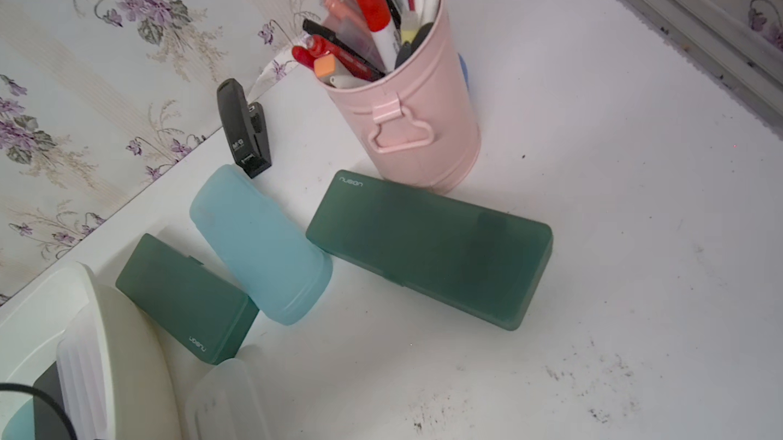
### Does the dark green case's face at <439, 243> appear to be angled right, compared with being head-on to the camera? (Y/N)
N

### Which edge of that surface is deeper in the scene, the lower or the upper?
Upper

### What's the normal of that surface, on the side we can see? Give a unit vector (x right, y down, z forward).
x=-0.37, y=-0.48, z=-0.79

